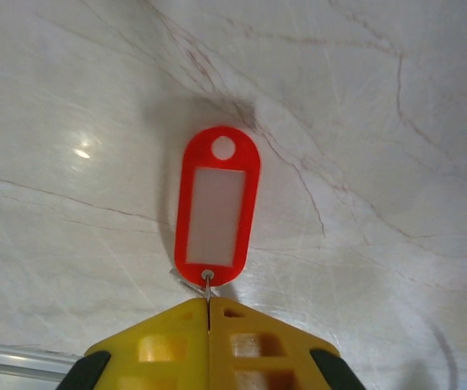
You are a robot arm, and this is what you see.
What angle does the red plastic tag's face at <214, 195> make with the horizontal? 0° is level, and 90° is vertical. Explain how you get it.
Normal (right, down, forward): (0.08, 0.52, -0.85)
Up: (0.08, 0.55, -0.83)
Result: 2°.
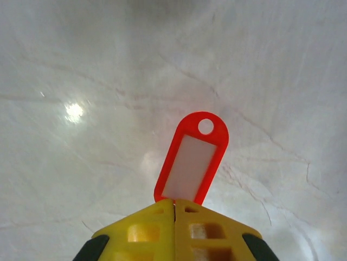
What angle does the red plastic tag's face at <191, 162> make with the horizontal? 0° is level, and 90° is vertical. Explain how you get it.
Normal (right, down, forward): (0.05, 0.30, -0.95)
Up: (0.10, 0.52, -0.85)
Result: 15°.
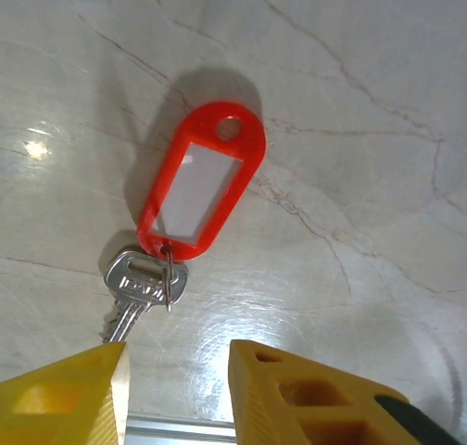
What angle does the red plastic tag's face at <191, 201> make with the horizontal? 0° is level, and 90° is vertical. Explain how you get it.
Normal (right, down, forward): (0.16, 0.61, -0.77)
Up: (0.15, 0.63, -0.76)
Result: 1°.
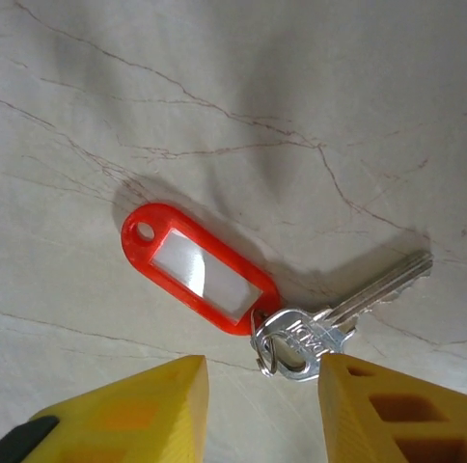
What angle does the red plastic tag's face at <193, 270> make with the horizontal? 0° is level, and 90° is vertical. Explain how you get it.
Normal (right, down, forward): (-0.20, 0.36, -0.91)
Up: (-0.22, 0.36, -0.91)
Result: 1°.
